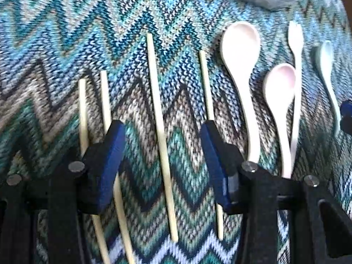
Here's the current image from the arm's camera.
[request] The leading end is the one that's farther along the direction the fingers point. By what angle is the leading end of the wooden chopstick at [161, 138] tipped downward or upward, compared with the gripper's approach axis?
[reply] 63° upward.
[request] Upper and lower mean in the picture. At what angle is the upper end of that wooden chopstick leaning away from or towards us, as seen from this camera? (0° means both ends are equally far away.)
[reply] 9° towards us.
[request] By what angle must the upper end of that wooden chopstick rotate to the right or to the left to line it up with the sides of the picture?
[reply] Turn it 7° to the right.
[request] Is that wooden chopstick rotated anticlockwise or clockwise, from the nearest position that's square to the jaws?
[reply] Anticlockwise.
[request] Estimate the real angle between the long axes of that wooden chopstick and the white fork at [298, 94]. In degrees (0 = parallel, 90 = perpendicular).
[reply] 17°.
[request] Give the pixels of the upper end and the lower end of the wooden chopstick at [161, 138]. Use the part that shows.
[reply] [148, 32] and [175, 242]
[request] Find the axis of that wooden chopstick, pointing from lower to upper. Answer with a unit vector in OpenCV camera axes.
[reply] [-0.13, -0.99, -0.09]
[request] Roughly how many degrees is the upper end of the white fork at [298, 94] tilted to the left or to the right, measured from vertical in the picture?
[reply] 2° to the right.
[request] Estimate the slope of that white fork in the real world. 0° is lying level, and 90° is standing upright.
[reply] 2°.
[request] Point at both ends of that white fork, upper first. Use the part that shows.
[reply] [295, 20] and [290, 168]
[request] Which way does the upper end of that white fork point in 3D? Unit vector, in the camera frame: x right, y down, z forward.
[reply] [0.16, -0.99, -0.02]
